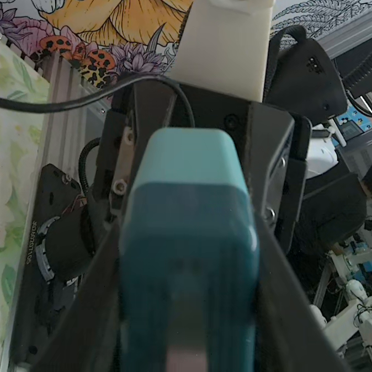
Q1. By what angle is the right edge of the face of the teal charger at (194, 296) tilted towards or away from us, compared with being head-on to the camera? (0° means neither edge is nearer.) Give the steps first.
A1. Normal (right, down, forward): x=-0.01, y=0.53, z=-0.85
Result: away from us by 1 degree

